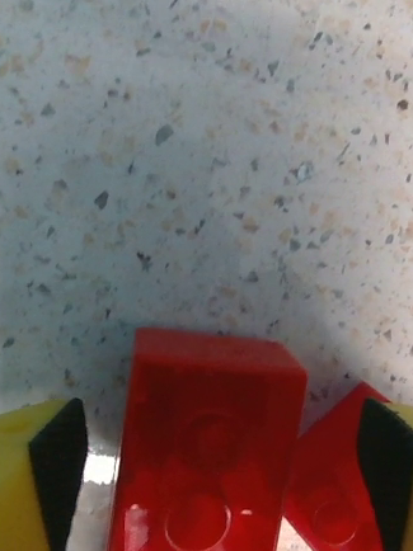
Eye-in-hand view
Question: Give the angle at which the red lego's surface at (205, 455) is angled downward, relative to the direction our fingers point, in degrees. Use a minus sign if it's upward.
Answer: -22

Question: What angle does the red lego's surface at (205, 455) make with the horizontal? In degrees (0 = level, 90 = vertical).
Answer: 2°

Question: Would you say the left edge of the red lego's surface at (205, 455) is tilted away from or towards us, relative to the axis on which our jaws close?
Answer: Towards

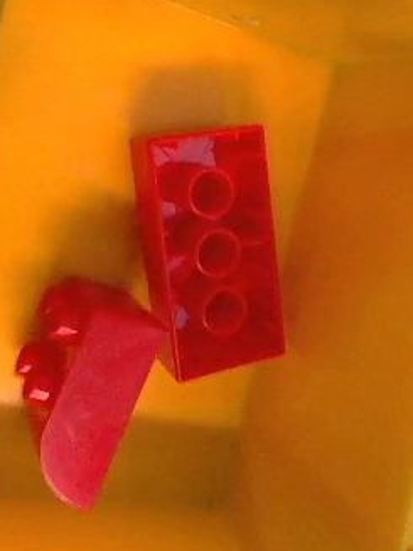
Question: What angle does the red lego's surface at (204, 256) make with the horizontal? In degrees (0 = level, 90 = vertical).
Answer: 2°

